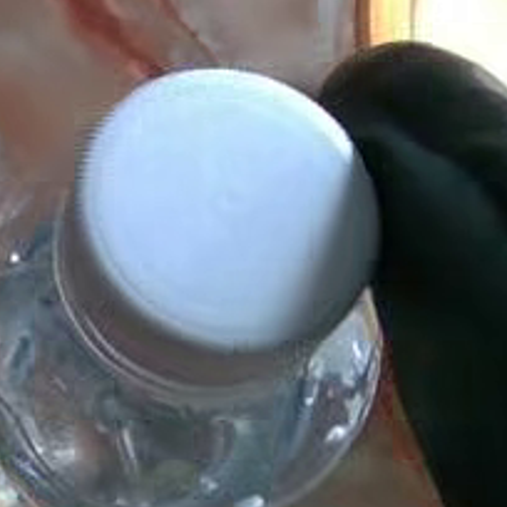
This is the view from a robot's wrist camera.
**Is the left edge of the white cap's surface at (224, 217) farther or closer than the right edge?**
Closer.

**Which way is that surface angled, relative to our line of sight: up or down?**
Up.

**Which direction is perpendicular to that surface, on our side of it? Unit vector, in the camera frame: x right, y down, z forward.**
(0.20, -0.27, -0.94)

